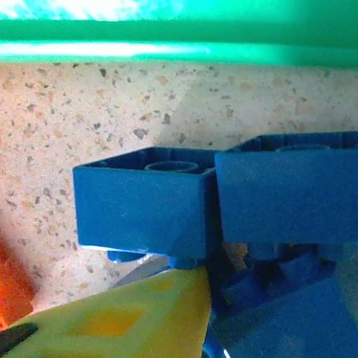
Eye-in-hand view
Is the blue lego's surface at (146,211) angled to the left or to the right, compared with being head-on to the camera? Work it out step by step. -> Normal (right, down, forward): (-0.46, 0.24, -0.85)
Result: to the left
